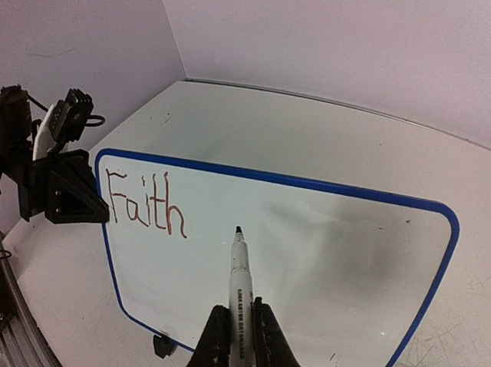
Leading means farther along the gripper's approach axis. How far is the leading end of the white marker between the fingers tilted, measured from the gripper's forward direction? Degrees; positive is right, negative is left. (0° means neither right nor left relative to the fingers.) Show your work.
Ends: upper (240, 226); lower (242, 366)
Axis, lower to upper (right, down, forward): (-0.03, -0.38, 0.92)
Fingers: (-0.02, -0.45, 0.89)
Result: 0

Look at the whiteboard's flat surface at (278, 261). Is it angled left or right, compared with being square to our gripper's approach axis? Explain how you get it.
Normal (right, down, forward): (-0.39, 0.25, -0.89)
Fingers: (-0.02, -0.45, 0.89)
Result: Left

